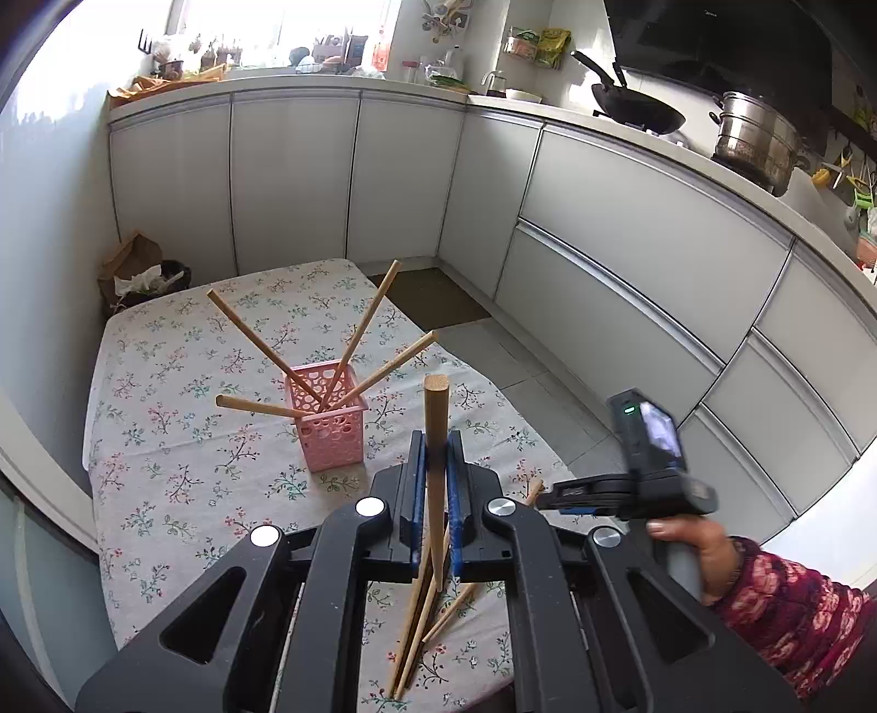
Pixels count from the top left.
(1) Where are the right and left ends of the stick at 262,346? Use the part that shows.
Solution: 320,399 and 208,290
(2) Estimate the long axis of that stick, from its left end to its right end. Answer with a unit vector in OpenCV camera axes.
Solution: [0.38, 0.61, 0.69]
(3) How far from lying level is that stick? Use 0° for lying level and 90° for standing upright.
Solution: 56°
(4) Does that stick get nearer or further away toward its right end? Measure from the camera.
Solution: Further away
